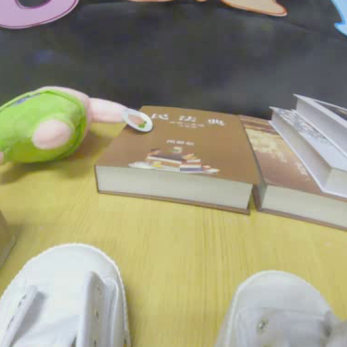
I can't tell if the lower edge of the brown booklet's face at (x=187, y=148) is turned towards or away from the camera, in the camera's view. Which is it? Towards the camera.
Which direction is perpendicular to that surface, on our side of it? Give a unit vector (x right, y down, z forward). x=0.05, y=-0.87, z=-0.49
